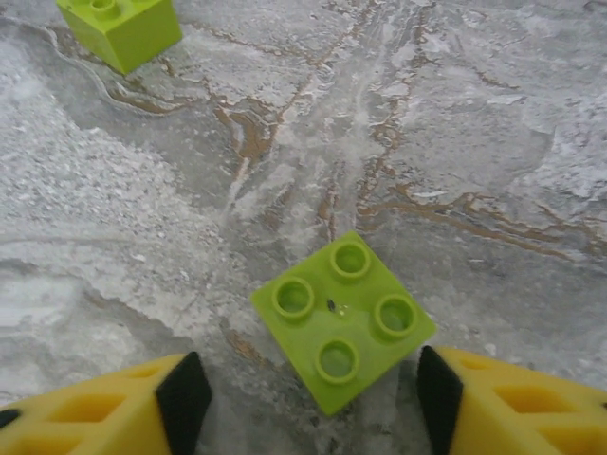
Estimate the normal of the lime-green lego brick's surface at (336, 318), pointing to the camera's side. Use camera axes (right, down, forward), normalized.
(-0.04, -0.45, -0.89)
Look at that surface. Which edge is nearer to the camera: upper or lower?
Lower.
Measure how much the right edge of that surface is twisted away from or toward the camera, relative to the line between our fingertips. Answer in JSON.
{"direction": "toward", "degrees": 2}
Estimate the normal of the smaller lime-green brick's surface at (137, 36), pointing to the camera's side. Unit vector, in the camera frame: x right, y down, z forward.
(0.76, 0.56, -0.31)
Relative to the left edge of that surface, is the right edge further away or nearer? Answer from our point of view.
Further away.
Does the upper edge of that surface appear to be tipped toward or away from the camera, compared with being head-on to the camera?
Toward.
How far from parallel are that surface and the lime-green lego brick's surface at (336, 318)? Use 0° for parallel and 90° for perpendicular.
89°.
